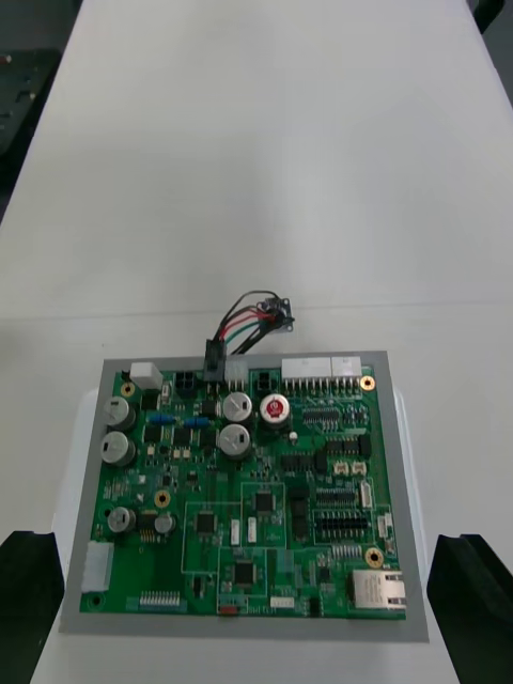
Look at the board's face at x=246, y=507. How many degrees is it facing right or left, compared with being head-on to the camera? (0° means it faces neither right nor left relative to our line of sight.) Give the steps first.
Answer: Normal (right, down, forward): (-0.08, -0.43, -0.90)
Result: 6° left
